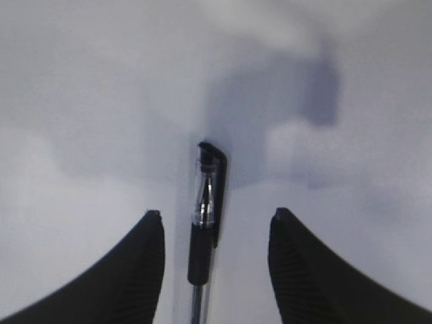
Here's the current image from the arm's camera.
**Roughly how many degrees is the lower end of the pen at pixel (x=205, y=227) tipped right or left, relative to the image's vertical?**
7 degrees left

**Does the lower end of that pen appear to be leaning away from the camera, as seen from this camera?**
yes

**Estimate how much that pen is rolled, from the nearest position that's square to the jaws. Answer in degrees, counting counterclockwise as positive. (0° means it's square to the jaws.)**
-7

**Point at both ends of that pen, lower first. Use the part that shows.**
(x=192, y=323) and (x=216, y=143)

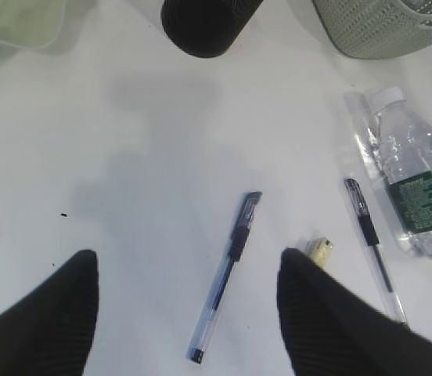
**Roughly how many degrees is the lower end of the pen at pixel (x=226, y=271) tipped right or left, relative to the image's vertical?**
21 degrees left

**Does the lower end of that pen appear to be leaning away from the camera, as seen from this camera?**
no

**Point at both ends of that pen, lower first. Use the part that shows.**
(x=192, y=360) and (x=256, y=190)

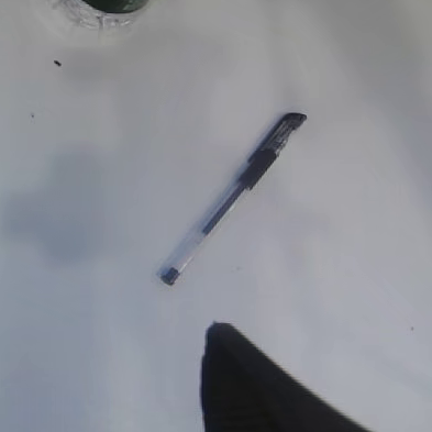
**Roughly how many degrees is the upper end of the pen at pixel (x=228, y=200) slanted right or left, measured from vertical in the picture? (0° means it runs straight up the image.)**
39 degrees right

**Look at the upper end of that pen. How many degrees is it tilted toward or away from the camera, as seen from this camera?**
25 degrees away from the camera

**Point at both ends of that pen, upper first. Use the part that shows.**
(x=300, y=112) and (x=162, y=281)

